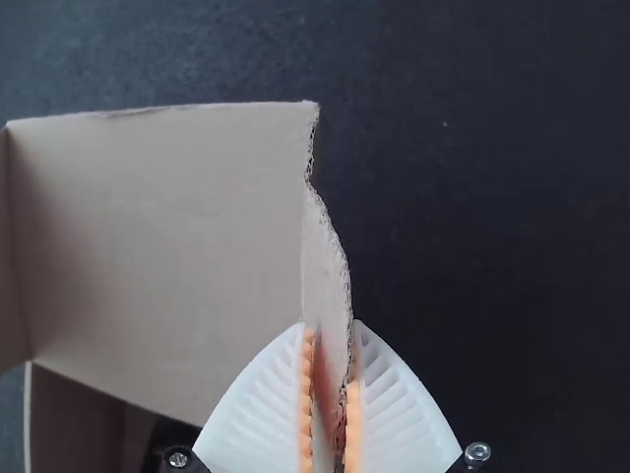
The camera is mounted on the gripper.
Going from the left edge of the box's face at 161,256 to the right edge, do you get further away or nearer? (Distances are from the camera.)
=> nearer
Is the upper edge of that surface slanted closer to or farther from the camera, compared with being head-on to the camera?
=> closer
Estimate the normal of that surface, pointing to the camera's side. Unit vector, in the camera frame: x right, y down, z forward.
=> x=-0.33, y=0.13, z=-0.94
